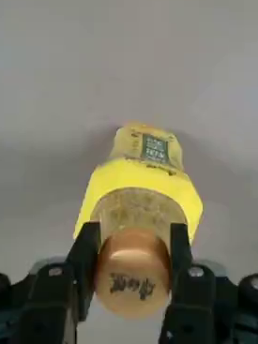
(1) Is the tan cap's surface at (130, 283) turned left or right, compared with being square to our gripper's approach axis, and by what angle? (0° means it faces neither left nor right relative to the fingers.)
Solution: Right by 1 deg
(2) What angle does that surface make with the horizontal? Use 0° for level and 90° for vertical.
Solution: 5 deg
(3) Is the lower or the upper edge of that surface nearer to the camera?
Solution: The upper edge
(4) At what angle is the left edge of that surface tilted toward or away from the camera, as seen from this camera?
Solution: Away from the camera by 4 deg
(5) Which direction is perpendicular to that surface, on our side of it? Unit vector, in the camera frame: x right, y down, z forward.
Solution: x=-0.07, y=0.20, z=-0.98
